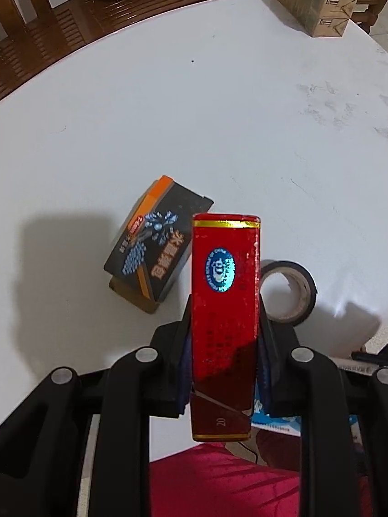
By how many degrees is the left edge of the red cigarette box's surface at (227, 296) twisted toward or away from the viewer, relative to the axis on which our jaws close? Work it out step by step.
Normal (right, down, forward): [-0.11, 0.01, -0.99]
Line between the fingertips: [1.00, 0.01, -0.10]
Result: 1 deg away.
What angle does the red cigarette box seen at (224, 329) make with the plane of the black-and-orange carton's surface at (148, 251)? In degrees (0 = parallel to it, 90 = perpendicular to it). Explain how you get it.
Ends: lower (221, 443); upper (227, 213)
Axis, upper to lower (right, down, forward): [-0.03, 1.00, 0.03]
Other normal: [-0.07, -0.13, -0.99]
Result: 9 deg.
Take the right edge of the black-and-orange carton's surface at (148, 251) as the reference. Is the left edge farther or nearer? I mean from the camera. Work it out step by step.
Normal (right, down, forward): [-0.07, -0.13, -0.99]
Result: Farther.
